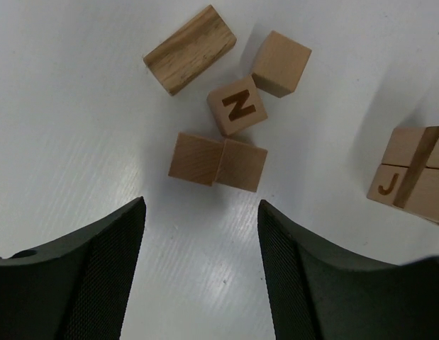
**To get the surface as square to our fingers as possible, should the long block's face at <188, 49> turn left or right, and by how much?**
Turn it left by 7°.

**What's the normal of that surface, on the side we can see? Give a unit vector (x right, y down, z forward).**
x=0.11, y=0.11, z=-0.99

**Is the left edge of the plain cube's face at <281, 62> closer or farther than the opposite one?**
Closer.

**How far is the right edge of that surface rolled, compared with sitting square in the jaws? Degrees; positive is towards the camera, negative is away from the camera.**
-5

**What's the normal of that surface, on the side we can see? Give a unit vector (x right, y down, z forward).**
x=0.11, y=0.11, z=-0.99

